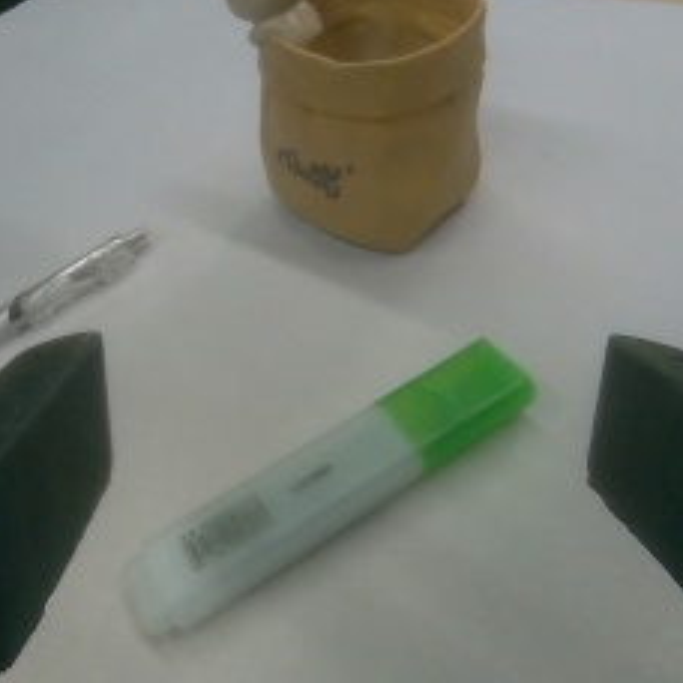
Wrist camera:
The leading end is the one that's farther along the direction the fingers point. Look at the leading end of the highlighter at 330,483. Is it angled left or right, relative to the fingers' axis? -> right
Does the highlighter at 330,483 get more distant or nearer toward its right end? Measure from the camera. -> more distant
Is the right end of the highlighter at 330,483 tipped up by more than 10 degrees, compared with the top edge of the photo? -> yes
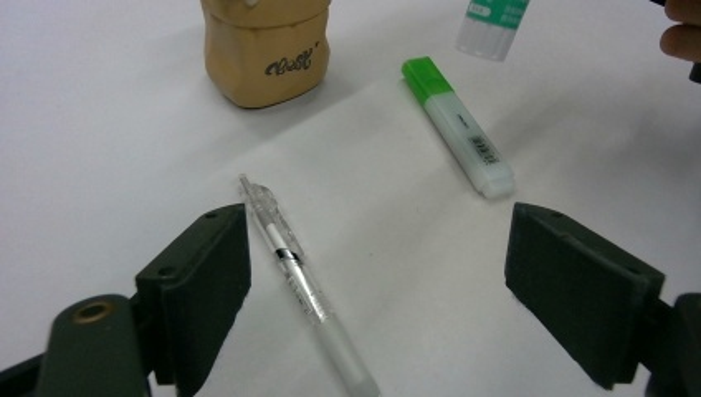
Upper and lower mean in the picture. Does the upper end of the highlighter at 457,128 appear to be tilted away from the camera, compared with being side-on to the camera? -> yes
